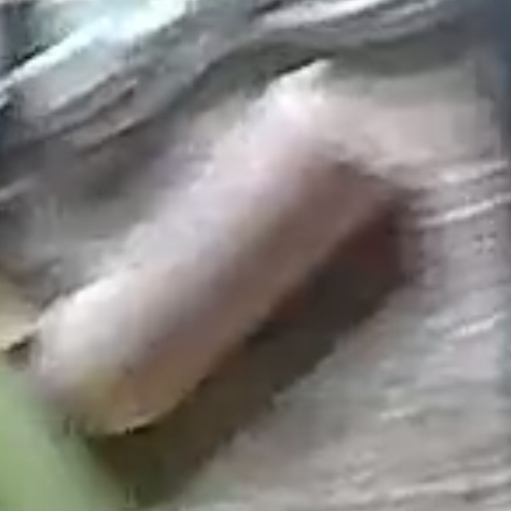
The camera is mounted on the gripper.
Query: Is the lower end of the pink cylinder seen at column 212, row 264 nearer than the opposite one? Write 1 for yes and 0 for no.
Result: 0
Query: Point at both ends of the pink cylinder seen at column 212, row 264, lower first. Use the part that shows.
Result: column 65, row 414 and column 361, row 114
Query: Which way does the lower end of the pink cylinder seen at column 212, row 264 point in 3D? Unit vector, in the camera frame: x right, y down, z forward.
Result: (-0.68, 0.67, 0.29)
